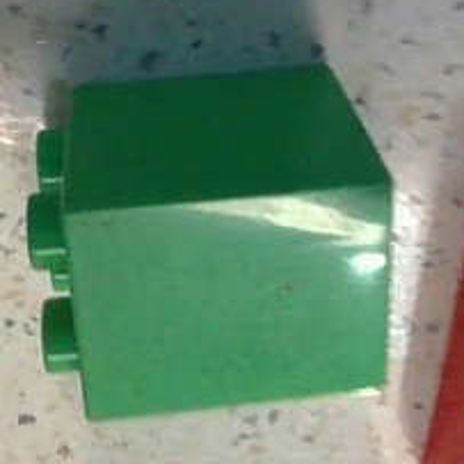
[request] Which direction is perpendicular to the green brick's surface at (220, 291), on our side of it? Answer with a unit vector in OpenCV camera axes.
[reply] (0.13, 0.55, -0.82)
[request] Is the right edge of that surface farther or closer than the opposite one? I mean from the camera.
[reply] Farther
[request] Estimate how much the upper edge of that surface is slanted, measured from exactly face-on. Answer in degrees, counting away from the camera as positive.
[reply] -37
